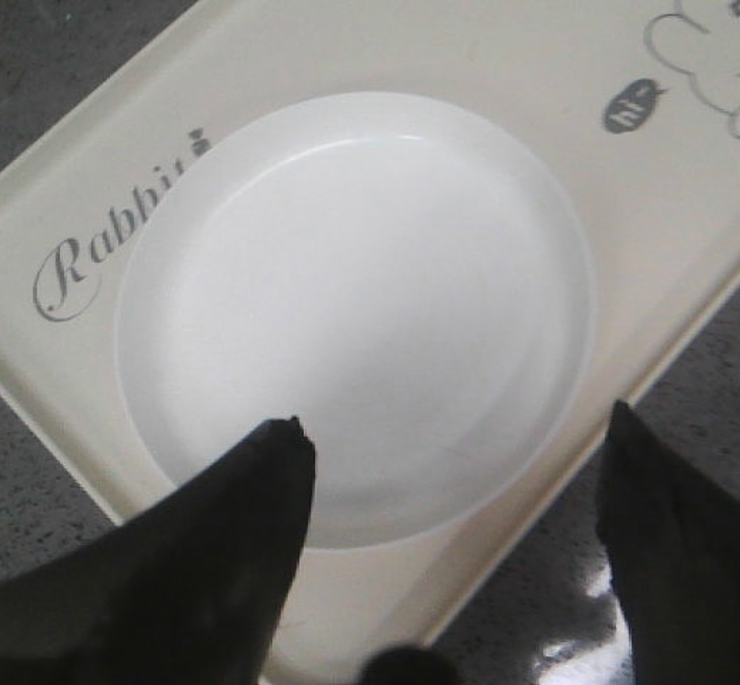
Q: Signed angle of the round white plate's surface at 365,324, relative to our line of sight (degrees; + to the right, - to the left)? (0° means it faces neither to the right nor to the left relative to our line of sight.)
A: -11
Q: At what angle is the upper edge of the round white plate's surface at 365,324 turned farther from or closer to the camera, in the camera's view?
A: 16 deg farther
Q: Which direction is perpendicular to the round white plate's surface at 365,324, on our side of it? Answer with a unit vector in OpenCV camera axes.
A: x=-0.17, y=-0.25, z=-0.95
